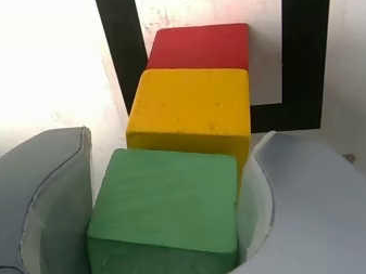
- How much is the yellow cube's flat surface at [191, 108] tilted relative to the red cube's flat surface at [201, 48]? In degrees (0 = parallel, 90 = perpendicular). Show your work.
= Normal (right, down, forward): (-0.02, -0.75, -0.66)
Other normal: (-0.04, -0.77, -0.63)
Result: 3 degrees
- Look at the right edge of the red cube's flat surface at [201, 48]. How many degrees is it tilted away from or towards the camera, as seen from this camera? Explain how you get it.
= Normal (right, down, forward): (-0.04, -0.77, -0.63)
Result: Towards the camera by 5 degrees
